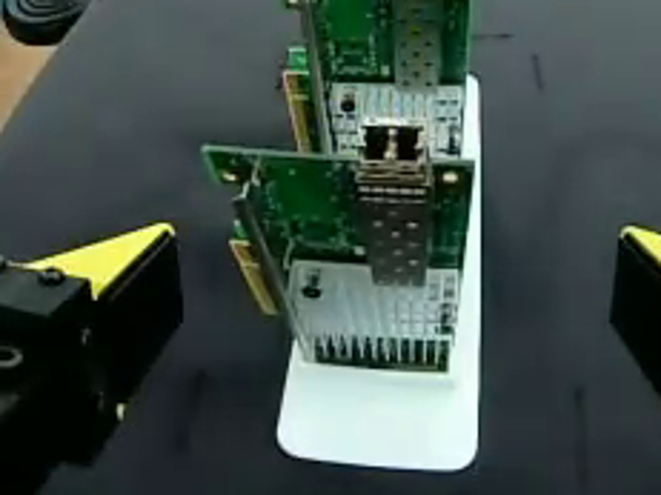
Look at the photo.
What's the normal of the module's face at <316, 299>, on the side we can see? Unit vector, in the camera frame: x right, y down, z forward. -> [-0.15, 0.80, -0.59]
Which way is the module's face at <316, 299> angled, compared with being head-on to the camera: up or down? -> down
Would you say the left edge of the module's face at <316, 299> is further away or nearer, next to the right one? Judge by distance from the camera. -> further away
